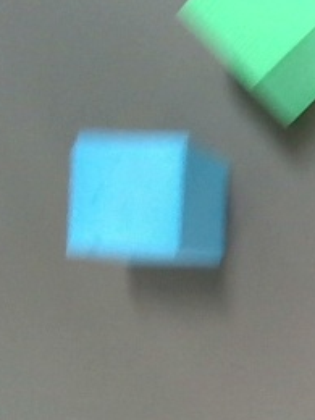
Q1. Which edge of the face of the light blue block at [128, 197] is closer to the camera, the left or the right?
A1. The right edge.

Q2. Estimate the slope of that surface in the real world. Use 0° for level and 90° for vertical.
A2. 0°.

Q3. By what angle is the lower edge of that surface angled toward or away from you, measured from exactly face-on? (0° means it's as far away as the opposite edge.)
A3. 12° toward me.

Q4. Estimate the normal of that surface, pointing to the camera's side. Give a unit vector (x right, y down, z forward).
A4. x=-0.45, y=-0.16, z=-0.88

